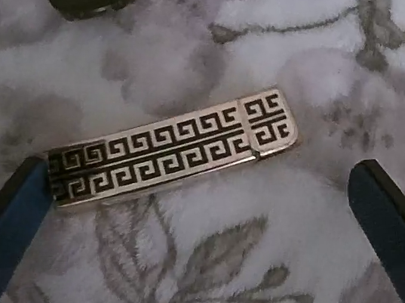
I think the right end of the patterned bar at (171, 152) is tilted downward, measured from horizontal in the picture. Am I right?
no

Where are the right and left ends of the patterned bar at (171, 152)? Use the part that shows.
(292, 113) and (50, 184)

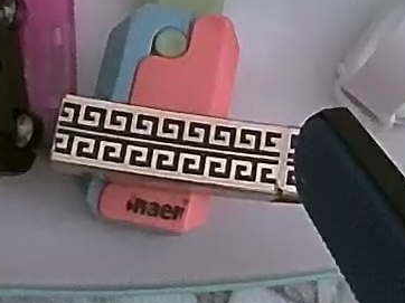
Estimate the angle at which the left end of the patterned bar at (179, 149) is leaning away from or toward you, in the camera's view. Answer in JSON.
{"direction": "toward", "degrees": 10}

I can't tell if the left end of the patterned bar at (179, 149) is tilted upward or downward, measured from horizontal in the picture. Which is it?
up

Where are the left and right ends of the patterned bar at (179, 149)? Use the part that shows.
(54, 124) and (304, 170)

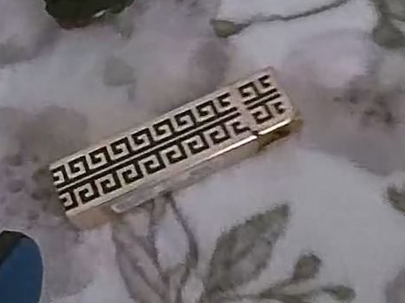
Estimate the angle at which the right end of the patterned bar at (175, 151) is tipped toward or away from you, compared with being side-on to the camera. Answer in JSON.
{"direction": "away", "degrees": 1}

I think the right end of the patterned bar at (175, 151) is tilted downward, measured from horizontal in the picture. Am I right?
no

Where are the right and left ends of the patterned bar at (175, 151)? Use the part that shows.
(289, 97) and (60, 203)

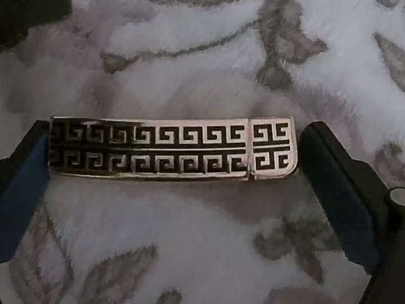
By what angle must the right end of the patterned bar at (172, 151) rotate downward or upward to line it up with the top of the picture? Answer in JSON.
{"turn": "down", "degrees": 1}

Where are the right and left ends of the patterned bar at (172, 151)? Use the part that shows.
(296, 142) and (48, 149)

